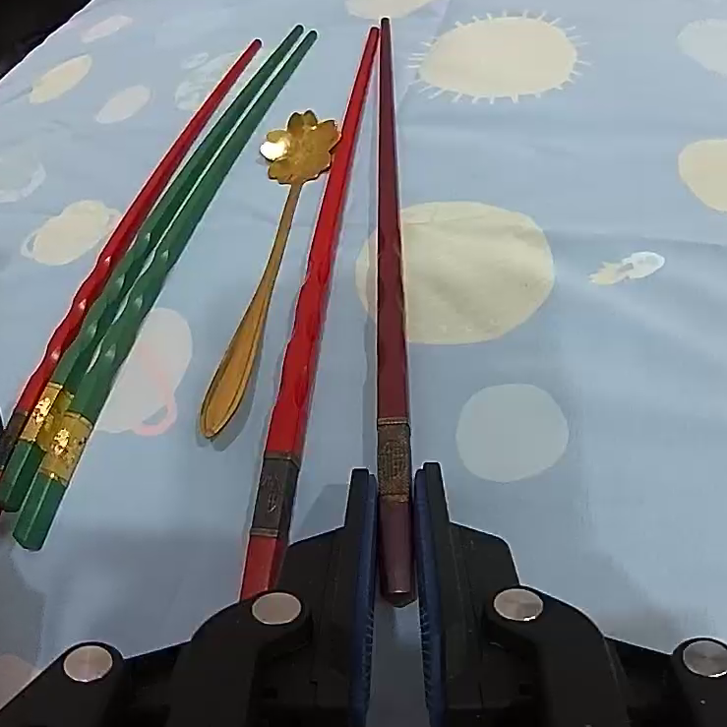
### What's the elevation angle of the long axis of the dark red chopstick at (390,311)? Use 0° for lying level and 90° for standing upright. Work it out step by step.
Ends: upper (384,18); lower (397,605)
Axis, lower to upper (right, down, forward): (0.01, -0.83, 0.56)
Up: (-0.22, -0.53, -0.82)
Result: 1°.

